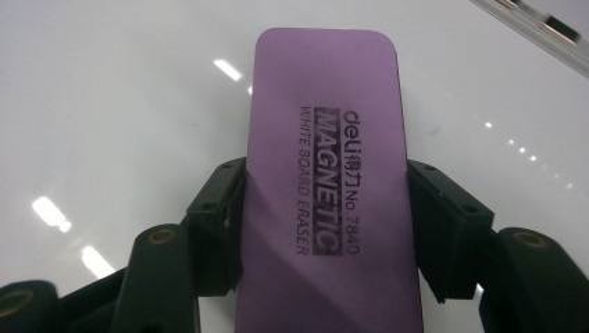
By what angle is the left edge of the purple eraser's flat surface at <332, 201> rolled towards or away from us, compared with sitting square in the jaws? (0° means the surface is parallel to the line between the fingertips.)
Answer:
away by 1 deg
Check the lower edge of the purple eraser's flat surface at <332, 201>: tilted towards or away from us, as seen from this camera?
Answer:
towards
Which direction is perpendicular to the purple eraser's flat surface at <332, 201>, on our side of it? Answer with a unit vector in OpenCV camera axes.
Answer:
[0.00, -0.25, -0.97]
